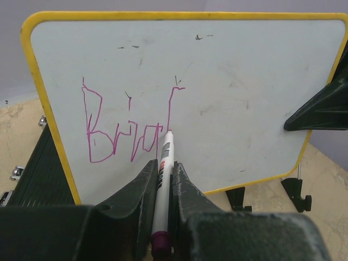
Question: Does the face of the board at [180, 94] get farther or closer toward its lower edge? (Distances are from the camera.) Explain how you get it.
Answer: Normal (right, down, forward): x=0.29, y=0.46, z=-0.84
Result: farther

